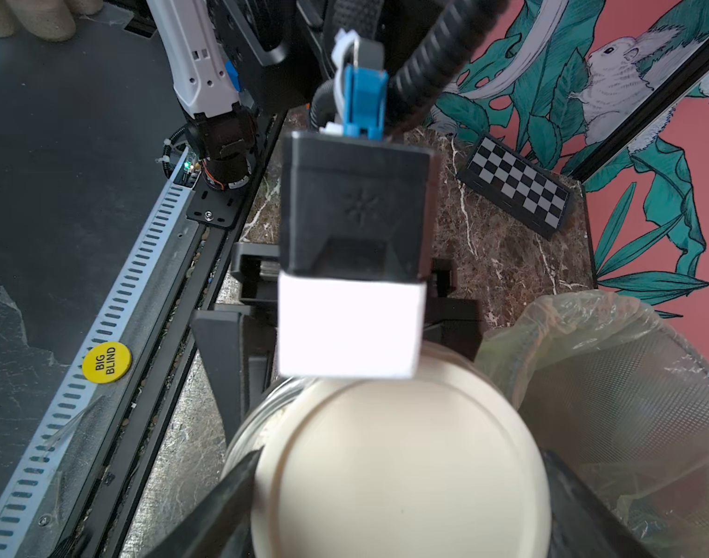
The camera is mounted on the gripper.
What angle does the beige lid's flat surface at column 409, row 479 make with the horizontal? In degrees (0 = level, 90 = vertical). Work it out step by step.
Normal (right, down, forward): x=-0.14, y=-0.04, z=-0.99
Up: x=0.14, y=-0.39, z=-0.91
Result: 26 degrees
